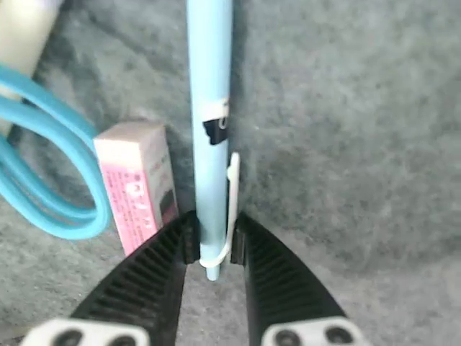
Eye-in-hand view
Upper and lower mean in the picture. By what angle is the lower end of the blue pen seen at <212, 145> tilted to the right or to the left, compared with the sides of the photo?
To the right by 2 degrees.
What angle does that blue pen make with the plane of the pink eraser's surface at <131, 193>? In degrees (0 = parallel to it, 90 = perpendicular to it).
3 degrees.
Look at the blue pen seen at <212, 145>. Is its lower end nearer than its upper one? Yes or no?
No.
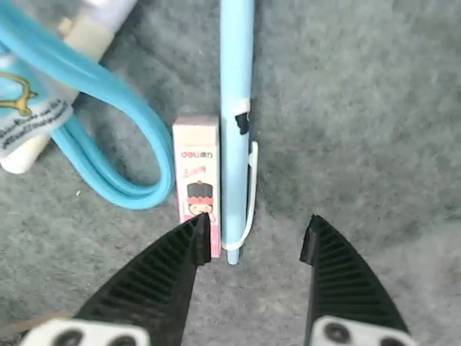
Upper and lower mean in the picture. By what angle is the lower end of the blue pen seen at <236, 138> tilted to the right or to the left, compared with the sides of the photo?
0 degrees.
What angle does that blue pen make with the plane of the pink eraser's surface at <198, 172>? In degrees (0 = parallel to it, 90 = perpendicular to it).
1 degree.
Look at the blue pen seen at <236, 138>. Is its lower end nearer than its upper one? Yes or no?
No.
